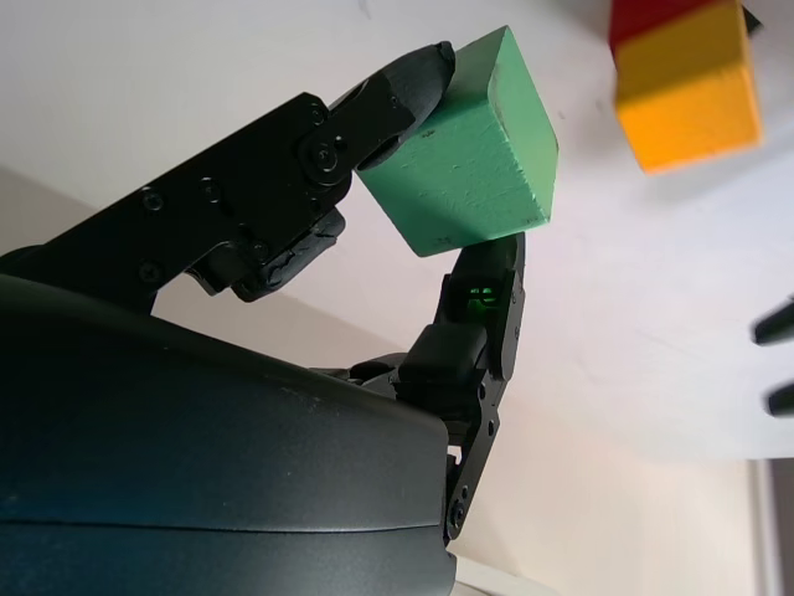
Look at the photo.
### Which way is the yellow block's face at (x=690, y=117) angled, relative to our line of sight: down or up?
down

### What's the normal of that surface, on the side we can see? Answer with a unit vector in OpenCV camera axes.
[-0.31, 0.81, -0.51]

